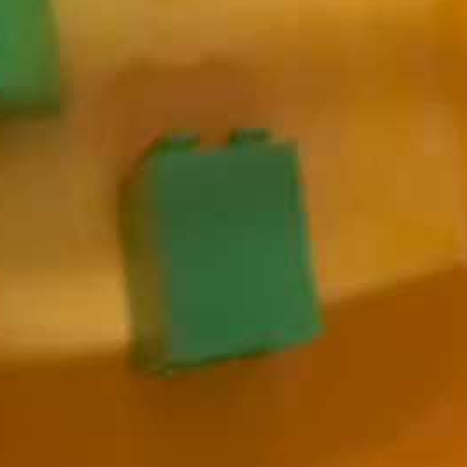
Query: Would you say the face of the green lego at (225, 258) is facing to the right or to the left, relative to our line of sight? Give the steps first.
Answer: Normal (right, down, forward): (0.29, -0.16, -0.94)
Result: Right.
